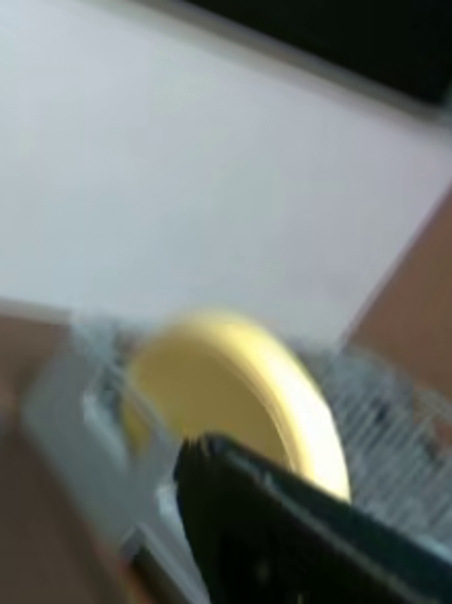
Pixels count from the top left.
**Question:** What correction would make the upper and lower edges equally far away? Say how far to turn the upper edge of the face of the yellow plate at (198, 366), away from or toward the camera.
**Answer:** turn it toward the camera by 2 degrees

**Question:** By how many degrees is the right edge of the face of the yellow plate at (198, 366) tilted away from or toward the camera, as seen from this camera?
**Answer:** toward by 37 degrees

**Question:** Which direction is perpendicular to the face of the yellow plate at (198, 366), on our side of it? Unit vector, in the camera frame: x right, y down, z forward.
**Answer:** x=-0.57, y=-0.08, z=-0.82

